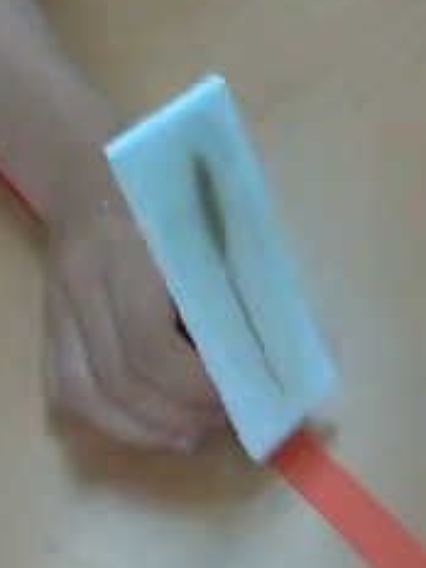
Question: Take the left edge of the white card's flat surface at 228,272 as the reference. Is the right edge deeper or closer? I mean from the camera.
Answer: Deeper

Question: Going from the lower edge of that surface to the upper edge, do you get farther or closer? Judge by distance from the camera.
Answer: Closer

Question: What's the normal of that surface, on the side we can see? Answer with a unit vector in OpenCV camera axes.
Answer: (0.65, 0.30, -0.70)

